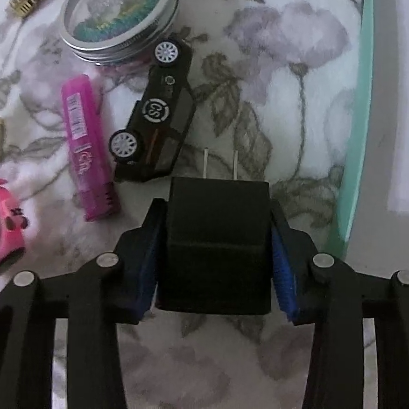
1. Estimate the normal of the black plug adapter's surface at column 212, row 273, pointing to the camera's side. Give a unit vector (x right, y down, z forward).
x=-0.10, y=-0.02, z=-0.99
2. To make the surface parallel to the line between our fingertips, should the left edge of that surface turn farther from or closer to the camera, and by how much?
turn it closer to the camera by 5 degrees
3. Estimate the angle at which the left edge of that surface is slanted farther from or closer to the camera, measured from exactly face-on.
farther from the camera by 4 degrees
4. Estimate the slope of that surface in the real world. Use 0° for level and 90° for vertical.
3 degrees
